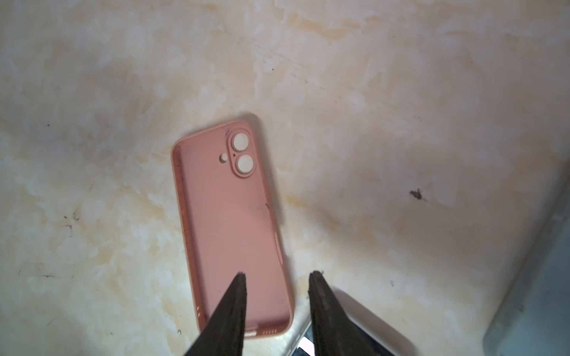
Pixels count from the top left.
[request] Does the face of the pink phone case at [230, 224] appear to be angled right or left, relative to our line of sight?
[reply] Left
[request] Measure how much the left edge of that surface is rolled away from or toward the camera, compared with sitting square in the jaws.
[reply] Away by 10 degrees
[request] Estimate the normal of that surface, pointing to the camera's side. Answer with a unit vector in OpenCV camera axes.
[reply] x=-0.15, y=-0.07, z=-0.99
